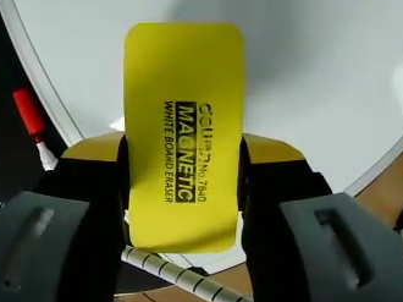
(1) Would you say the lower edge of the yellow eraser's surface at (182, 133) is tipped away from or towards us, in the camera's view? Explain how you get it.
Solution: Normal (right, down, forward): x=0.08, y=0.27, z=-0.96
Result: away from us
